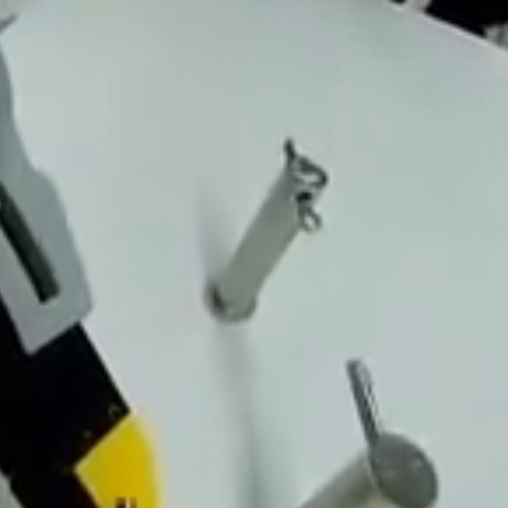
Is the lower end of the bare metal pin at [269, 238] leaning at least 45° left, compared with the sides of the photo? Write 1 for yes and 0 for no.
0
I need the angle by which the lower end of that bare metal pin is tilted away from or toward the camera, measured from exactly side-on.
away by 39°
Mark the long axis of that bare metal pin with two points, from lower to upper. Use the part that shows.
[218, 318] and [319, 158]
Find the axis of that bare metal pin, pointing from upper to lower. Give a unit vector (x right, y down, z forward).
[-0.41, 0.65, 0.65]
